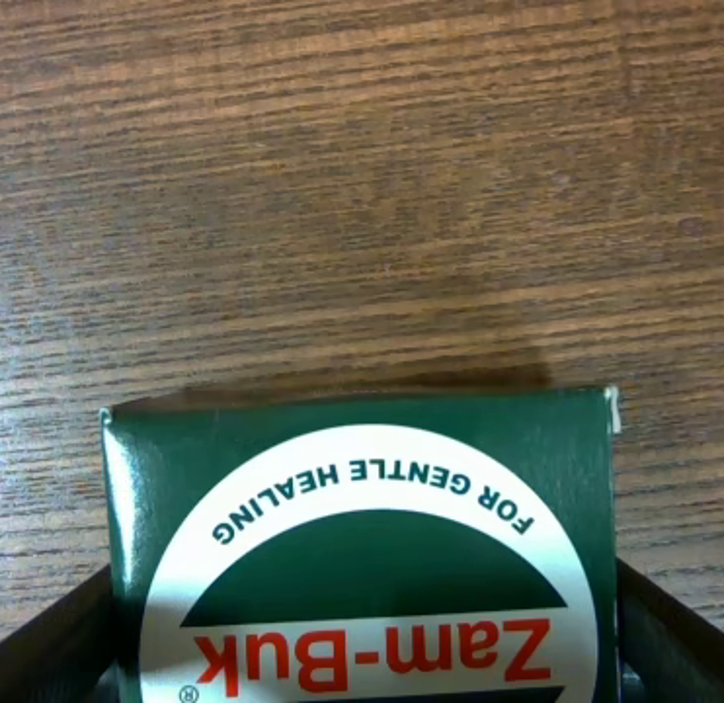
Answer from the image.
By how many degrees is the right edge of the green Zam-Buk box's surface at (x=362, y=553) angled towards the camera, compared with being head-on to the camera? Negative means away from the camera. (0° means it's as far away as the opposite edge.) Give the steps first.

Normal (right, down, forward): (0.01, -0.01, -1.00)
Result: 0

